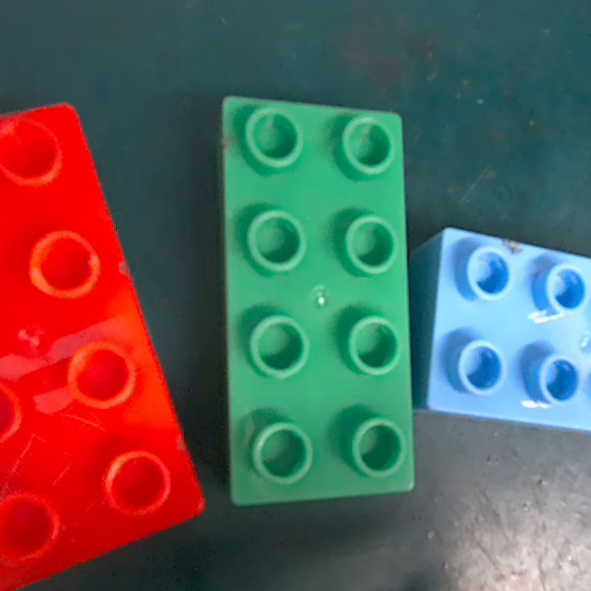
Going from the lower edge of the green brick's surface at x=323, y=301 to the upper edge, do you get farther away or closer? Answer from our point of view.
farther away

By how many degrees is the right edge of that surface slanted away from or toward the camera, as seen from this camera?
away by 9 degrees

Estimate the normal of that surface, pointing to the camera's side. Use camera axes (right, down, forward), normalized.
[0.11, -0.18, -0.98]

